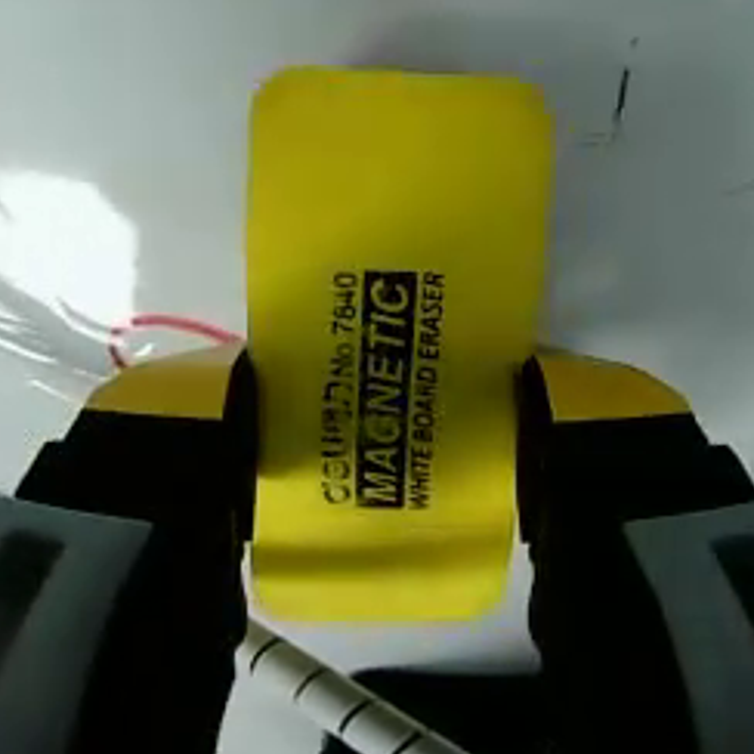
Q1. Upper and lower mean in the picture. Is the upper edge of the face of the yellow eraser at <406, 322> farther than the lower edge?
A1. No.

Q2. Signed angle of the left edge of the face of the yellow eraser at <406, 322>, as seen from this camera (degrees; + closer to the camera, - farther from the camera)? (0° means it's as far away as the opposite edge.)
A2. 5

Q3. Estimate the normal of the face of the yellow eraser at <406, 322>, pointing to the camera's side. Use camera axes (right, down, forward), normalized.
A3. (0.04, 0.32, -0.95)

